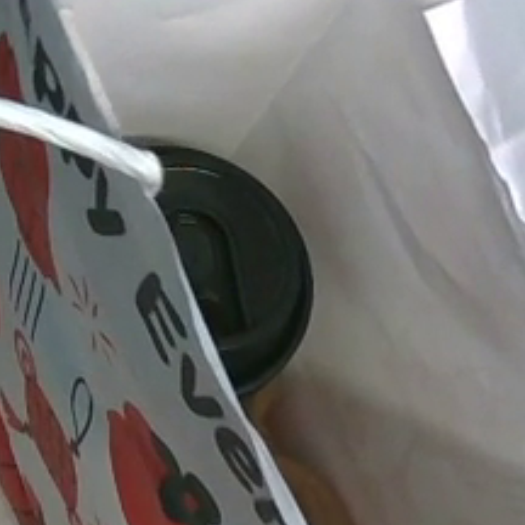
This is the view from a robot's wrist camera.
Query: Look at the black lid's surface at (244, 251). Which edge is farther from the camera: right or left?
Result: the right edge
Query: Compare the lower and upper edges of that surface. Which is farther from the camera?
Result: the upper edge
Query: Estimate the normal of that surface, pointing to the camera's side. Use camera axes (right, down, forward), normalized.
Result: x=0.35, y=-0.36, z=-0.87
